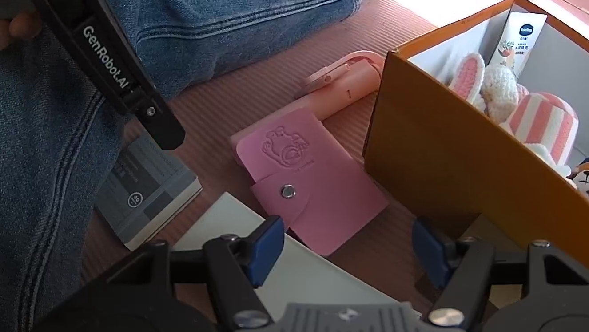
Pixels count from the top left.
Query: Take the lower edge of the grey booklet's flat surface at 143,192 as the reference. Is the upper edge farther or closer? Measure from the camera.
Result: farther
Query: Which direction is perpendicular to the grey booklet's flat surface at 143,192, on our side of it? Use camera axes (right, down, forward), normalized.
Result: (-0.03, -0.57, -0.82)
